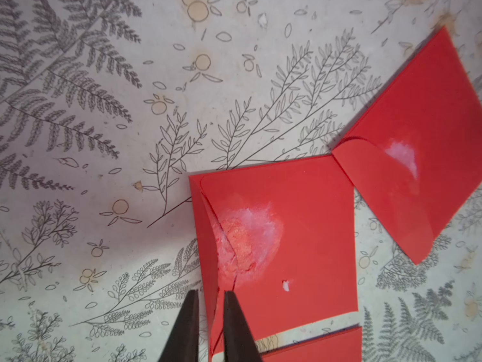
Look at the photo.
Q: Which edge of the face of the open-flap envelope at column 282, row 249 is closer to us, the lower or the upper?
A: The upper edge.
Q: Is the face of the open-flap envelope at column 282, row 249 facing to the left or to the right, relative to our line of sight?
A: To the right.
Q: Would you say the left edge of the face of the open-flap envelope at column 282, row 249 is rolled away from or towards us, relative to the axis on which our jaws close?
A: Towards us.
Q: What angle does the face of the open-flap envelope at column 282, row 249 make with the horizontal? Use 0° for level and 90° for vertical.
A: 1 degree.
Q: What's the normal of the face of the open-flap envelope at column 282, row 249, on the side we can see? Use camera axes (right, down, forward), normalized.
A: [0.29, 0.16, -0.94]
